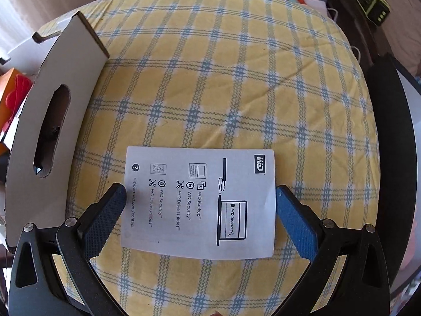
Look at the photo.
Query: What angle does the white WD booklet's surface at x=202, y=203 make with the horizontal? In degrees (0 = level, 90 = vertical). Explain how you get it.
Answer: Normal (right, down, forward): x=0.00, y=-0.17, z=-0.98
Up: x=0.02, y=-0.16, z=-0.99
Result: 1 deg
